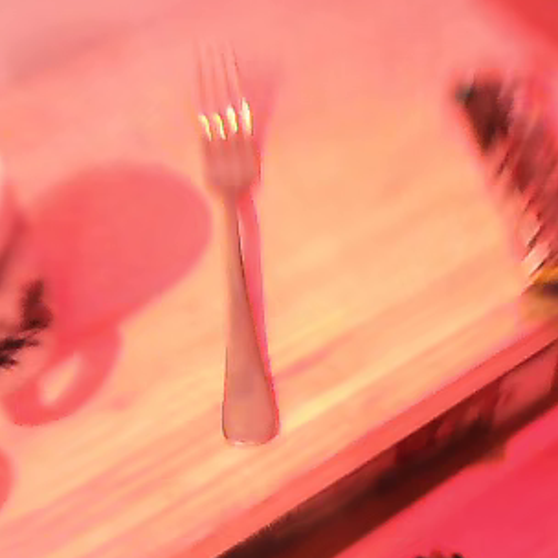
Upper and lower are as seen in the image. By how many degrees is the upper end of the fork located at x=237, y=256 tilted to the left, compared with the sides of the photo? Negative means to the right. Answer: 4
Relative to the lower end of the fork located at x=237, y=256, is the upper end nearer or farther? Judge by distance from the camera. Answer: farther
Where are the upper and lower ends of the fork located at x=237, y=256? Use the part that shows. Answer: x=222, y=50 and x=251, y=444
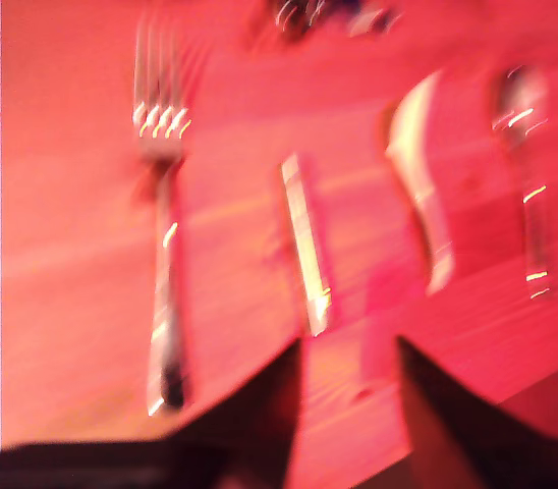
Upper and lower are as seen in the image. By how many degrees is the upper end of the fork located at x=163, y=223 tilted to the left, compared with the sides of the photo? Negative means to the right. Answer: 2
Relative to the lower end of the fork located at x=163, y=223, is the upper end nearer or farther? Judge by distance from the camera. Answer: farther
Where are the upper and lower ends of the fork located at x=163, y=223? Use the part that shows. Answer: x=155, y=23 and x=170, y=412
